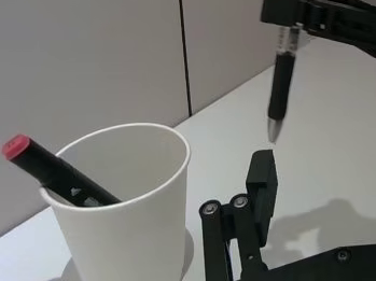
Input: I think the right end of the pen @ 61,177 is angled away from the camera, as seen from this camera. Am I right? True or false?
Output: true
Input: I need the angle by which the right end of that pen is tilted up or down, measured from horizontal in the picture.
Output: 31 degrees down
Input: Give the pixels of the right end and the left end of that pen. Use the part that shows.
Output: 113,208 and 5,143
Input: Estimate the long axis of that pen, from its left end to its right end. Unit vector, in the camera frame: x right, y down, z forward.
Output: x=0.63, y=0.55, z=0.54
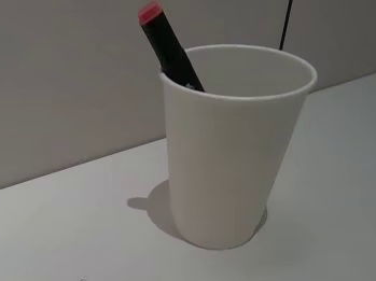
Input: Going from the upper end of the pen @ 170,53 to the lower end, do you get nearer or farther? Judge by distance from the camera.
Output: farther
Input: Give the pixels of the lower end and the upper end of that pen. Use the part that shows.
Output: 196,95 and 143,8
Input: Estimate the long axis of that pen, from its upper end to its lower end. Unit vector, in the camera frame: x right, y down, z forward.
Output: x=0.50, y=0.73, z=0.45
